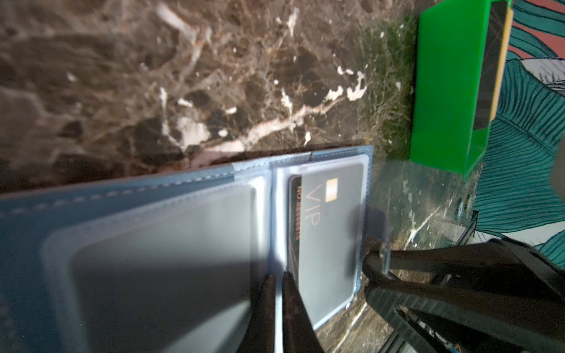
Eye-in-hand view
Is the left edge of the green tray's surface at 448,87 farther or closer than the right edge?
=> farther
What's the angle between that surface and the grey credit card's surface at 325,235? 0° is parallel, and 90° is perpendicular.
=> 77°
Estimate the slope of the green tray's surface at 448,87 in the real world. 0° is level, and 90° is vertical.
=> 76°
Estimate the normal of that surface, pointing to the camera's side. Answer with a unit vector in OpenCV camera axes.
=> x=-0.90, y=0.23, z=-0.37
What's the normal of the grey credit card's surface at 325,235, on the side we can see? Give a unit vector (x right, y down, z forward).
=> x=0.61, y=0.19, z=-0.77
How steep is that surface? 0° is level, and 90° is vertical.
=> 1°
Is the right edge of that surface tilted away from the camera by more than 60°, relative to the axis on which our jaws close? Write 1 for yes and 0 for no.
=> 0
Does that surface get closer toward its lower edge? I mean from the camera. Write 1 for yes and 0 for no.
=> 0
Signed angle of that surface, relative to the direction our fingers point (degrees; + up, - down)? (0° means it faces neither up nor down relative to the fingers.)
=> 15
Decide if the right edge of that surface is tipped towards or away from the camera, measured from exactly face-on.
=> away
